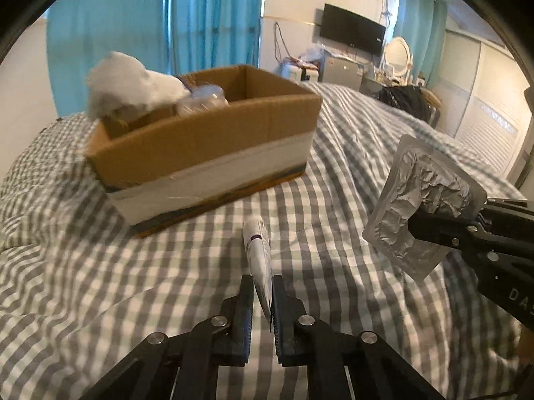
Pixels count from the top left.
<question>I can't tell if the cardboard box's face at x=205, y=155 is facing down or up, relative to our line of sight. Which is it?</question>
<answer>Down</answer>
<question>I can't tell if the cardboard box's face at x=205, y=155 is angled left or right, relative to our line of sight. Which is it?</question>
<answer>Right</answer>
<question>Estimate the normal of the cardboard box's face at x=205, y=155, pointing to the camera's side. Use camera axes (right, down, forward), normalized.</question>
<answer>x=0.51, y=0.62, z=-0.59</answer>
